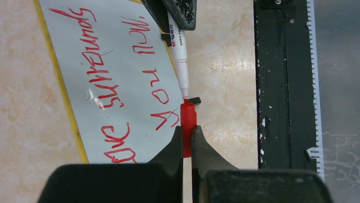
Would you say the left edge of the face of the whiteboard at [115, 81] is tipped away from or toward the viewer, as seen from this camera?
toward
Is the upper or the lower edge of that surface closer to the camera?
lower
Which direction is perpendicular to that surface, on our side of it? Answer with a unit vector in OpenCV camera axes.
(0.66, -0.33, -0.67)
